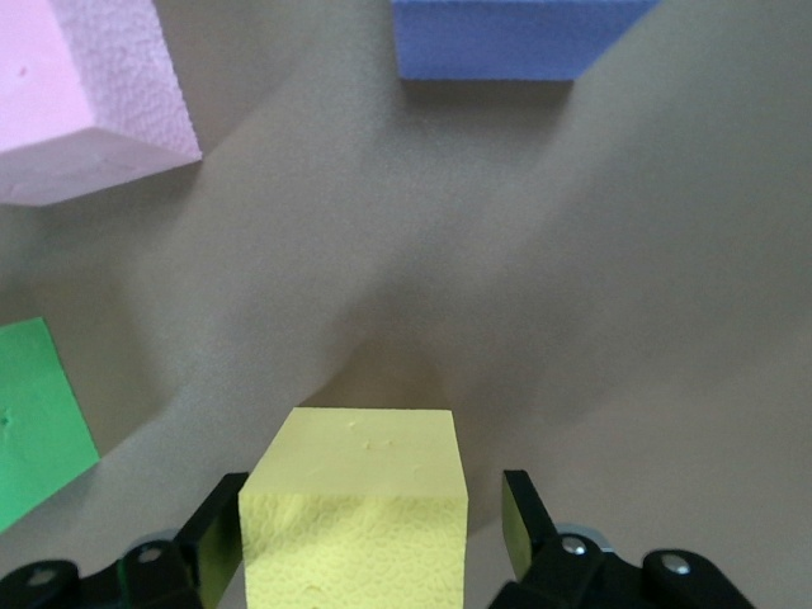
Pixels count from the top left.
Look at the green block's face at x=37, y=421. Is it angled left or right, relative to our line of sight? right
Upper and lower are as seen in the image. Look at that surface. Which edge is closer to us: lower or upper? the lower edge
